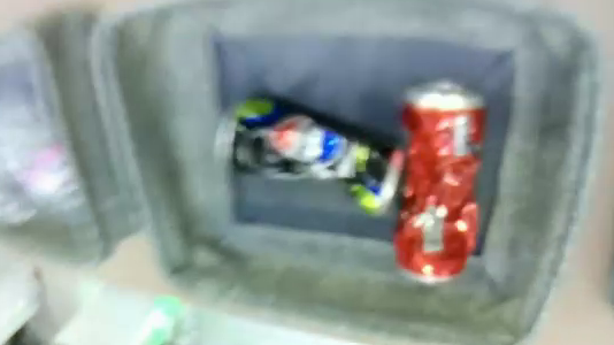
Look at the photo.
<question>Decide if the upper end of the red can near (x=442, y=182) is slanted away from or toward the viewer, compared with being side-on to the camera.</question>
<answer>Toward the viewer</answer>
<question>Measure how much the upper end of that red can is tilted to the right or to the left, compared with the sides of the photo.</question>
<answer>5 degrees to the right</answer>
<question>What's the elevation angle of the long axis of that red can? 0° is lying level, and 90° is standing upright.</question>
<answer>2 degrees</answer>
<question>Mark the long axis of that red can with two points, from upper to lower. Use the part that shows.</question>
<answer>(x=448, y=81) and (x=430, y=282)</answer>
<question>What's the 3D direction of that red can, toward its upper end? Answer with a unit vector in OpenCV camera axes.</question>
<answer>(-0.05, -0.93, -0.36)</answer>
